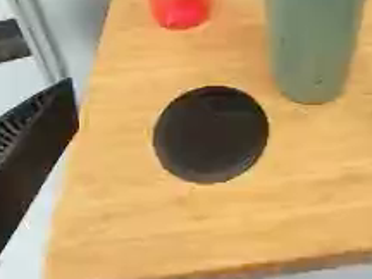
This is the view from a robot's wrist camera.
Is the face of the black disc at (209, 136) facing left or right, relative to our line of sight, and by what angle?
8 degrees left
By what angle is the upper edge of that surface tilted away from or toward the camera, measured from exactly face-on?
37 degrees away
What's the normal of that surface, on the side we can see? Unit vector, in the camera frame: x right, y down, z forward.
[-0.14, -0.59, -0.79]
